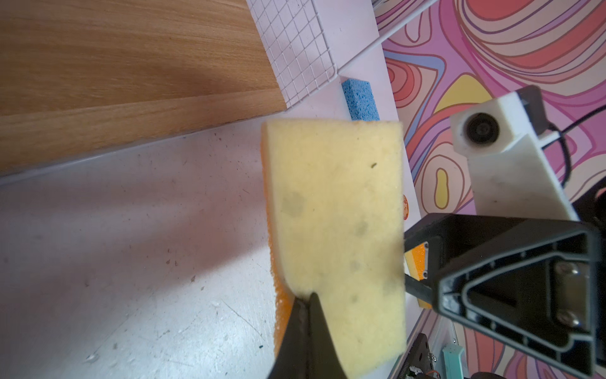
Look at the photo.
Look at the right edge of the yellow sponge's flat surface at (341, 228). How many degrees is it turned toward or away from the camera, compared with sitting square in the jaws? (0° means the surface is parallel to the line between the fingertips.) Away by 23 degrees
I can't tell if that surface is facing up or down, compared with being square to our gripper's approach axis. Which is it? Up
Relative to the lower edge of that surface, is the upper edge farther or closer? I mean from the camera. Closer
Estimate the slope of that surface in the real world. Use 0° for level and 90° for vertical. 26 degrees
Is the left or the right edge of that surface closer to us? Left
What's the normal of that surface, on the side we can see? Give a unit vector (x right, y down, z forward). [0.39, 0.07, -0.92]
